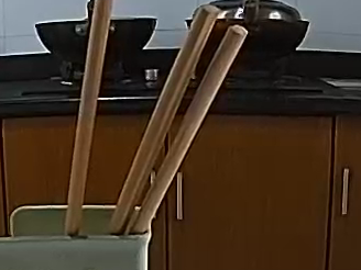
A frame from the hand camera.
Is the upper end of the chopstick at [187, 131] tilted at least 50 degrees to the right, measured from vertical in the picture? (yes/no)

No.

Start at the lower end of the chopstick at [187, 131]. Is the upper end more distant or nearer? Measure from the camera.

Nearer.

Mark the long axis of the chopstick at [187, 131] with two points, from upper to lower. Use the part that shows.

[240, 25] and [136, 237]

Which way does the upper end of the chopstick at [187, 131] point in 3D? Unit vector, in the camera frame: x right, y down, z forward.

[0.39, -0.83, -0.40]

